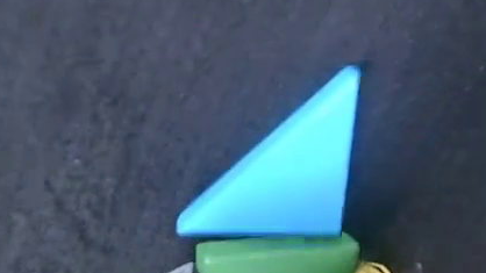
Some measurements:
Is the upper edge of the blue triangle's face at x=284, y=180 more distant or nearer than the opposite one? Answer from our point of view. nearer
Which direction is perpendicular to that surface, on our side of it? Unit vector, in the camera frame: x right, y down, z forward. x=0.06, y=0.33, z=-0.94
